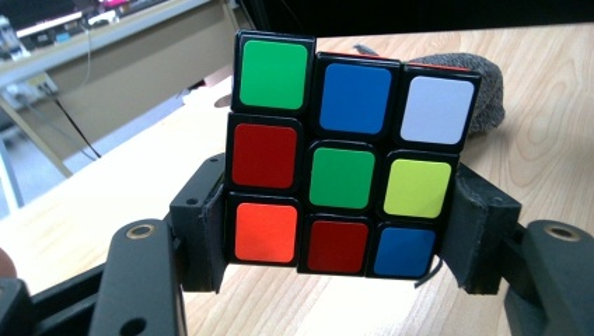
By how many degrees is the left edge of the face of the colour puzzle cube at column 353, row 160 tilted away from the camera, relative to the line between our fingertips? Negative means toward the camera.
1
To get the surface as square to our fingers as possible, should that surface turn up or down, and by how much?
Turn it down by 4 deg
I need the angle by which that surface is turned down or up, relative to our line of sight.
Down by 13 deg
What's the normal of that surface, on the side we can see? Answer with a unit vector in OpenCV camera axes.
[-0.01, 0.24, -0.97]
